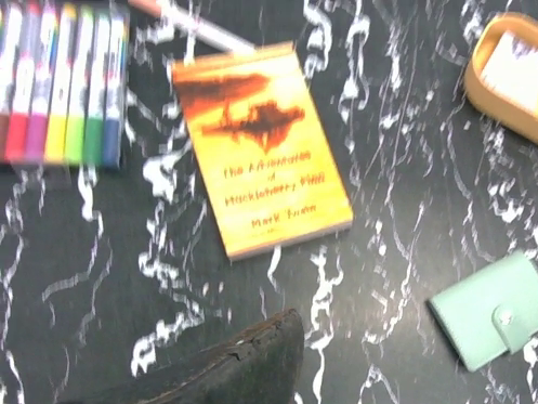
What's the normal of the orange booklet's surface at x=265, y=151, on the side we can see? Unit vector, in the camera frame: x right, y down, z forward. [-0.10, -0.35, -0.93]
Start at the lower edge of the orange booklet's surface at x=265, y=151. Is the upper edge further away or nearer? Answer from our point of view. Further away
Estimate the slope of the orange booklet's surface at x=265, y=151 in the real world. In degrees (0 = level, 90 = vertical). 1 deg
